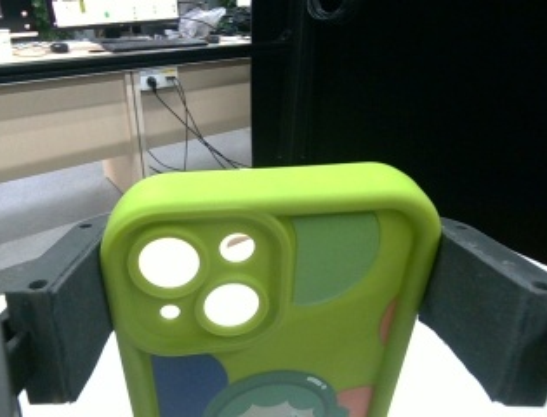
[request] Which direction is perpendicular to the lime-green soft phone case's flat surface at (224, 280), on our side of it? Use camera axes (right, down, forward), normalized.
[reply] x=0.19, y=0.37, z=-0.91
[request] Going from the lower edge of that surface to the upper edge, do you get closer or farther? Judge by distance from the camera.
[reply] Closer
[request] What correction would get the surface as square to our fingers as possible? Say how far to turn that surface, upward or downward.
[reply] Turn it up by 4 degrees
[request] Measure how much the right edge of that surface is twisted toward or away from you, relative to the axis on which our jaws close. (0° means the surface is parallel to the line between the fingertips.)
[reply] Away by 5 degrees
